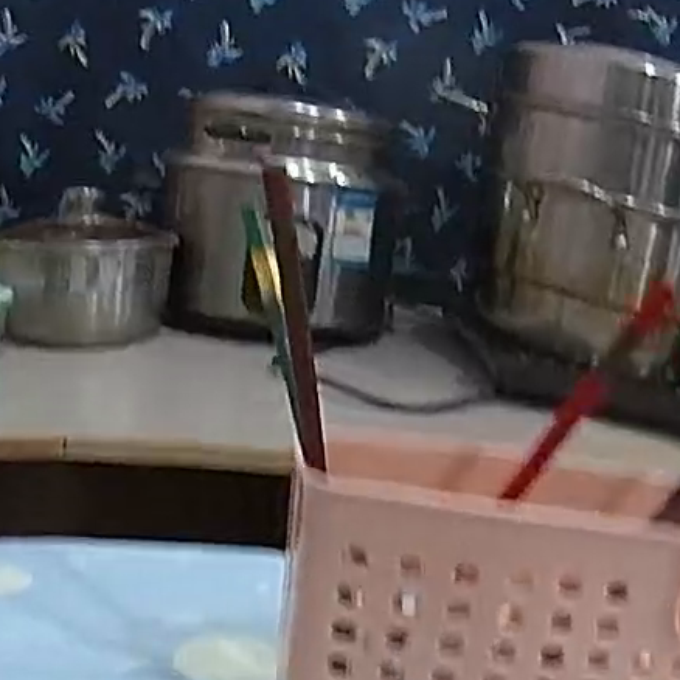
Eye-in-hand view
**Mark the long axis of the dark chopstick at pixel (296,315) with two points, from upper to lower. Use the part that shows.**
(274,161) and (315,471)

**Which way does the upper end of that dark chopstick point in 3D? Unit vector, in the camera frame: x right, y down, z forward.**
(-0.08, -0.95, -0.32)

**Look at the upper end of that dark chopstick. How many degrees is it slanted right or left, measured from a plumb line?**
11° left

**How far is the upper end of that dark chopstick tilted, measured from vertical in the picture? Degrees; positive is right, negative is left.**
-7

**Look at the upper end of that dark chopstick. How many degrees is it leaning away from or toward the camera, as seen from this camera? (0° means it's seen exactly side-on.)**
17° toward

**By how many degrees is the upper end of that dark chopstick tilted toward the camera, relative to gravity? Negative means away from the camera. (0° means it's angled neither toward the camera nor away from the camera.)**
6

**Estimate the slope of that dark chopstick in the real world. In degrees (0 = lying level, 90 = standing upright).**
78°

